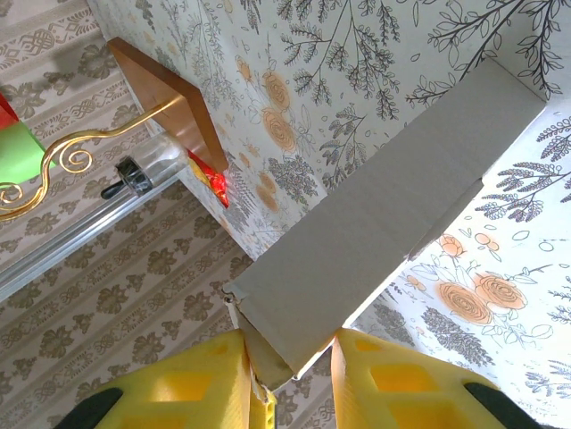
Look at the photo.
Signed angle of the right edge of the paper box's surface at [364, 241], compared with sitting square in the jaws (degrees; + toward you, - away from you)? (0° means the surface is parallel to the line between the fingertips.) -5
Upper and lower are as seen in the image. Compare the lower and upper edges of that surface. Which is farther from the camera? Upper
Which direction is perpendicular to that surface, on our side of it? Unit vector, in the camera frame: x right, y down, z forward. x=0.08, y=-0.37, z=-0.93
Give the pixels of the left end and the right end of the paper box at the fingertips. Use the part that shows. [239, 355] and [519, 80]
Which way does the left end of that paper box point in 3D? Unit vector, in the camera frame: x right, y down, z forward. x=-0.72, y=0.62, z=-0.31
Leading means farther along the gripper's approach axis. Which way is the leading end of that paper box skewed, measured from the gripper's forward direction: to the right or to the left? Right
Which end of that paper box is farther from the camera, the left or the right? Right
